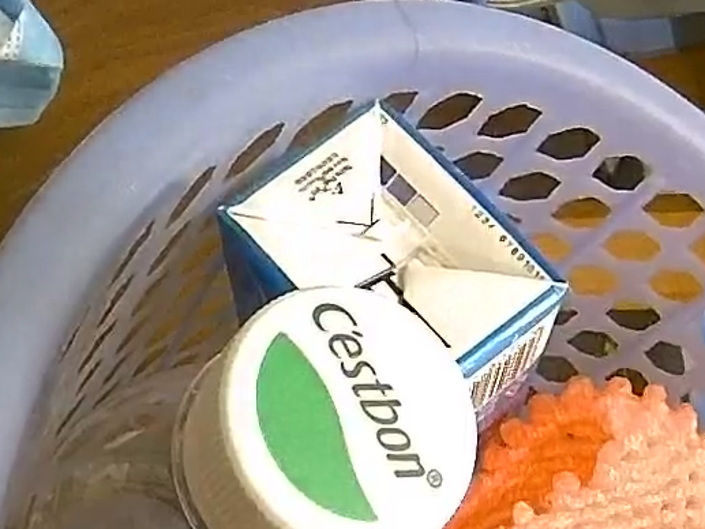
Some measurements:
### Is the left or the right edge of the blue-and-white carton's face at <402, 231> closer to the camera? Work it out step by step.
Normal (right, down, forward): x=0.26, y=-0.52, z=-0.81
Result: the left edge

